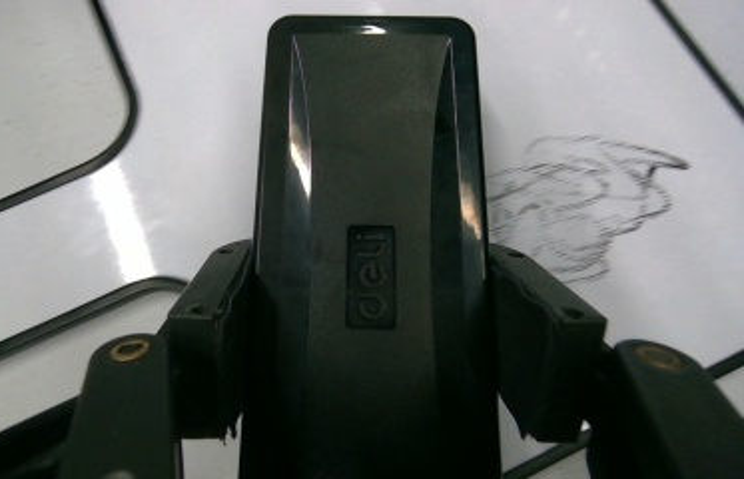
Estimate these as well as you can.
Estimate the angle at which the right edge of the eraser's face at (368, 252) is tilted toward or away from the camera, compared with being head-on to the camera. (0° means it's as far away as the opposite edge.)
away from the camera by 4 deg

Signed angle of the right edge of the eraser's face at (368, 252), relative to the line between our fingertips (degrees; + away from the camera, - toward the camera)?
-3

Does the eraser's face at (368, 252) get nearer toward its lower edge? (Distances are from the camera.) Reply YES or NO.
YES

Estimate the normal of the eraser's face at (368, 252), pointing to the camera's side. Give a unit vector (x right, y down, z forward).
x=0.08, y=-0.25, z=-0.96

